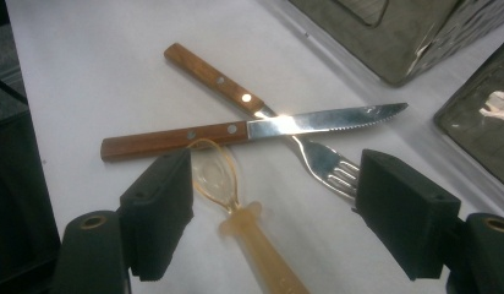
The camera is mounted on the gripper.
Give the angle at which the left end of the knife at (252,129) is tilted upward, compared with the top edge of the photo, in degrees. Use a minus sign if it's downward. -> -7
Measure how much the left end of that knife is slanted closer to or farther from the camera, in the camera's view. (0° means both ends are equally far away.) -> closer to the camera by 2 degrees
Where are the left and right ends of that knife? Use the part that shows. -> (99,149) and (407,110)
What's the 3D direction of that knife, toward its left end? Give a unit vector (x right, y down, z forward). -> [-0.99, 0.12, -0.01]
